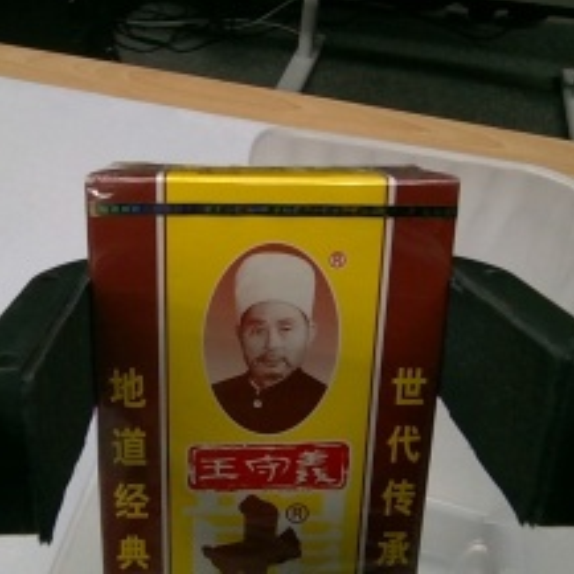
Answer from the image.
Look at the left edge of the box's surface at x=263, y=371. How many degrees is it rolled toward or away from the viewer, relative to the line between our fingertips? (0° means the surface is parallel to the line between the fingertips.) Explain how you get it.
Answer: Normal (right, down, forward): x=0.12, y=0.27, z=-0.95
Line between the fingertips: x=0.99, y=0.00, z=0.12
Result: 0°
